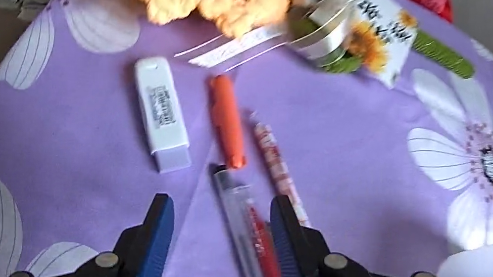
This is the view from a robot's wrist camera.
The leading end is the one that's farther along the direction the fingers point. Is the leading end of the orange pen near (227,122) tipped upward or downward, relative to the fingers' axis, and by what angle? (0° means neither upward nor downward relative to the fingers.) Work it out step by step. Ends: upper (217,75); lower (238,169)
Axis, lower to upper (right, down, forward): x=-0.22, y=-0.92, z=0.33
Fingers: x=-0.07, y=-0.30, z=0.95
Result: upward by 52°
